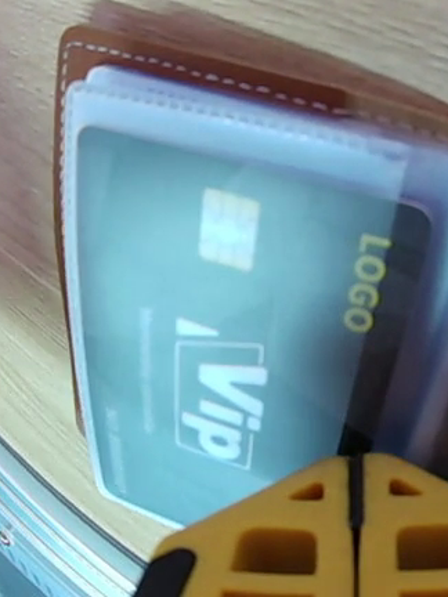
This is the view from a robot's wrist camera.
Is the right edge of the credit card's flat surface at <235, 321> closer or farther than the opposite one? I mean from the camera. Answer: Closer
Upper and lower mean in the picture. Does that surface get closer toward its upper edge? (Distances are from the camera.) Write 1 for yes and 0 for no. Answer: 1
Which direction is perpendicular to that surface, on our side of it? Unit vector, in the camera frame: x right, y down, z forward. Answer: [-0.50, 0.43, -0.75]
